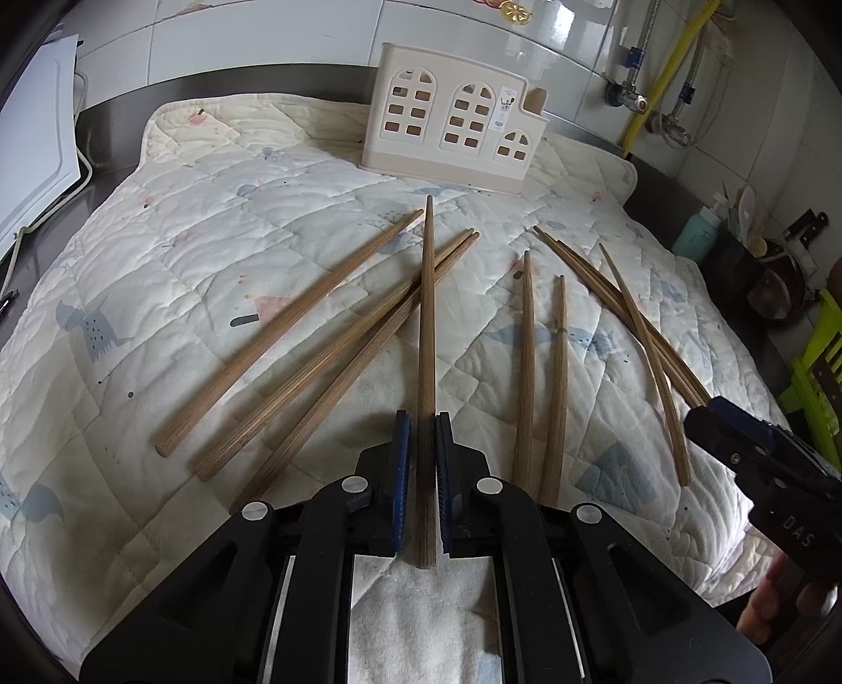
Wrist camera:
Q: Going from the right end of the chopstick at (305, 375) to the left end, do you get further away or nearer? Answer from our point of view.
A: nearer
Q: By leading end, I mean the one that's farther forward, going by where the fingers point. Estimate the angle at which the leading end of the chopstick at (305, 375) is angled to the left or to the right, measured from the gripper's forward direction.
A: right by 33 degrees
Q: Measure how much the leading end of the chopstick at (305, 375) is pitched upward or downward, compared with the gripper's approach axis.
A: up by 25 degrees
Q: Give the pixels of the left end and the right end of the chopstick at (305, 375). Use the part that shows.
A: (198, 477) and (419, 278)
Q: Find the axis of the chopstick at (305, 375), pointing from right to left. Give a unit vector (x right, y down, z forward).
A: [-0.51, 0.56, -0.65]
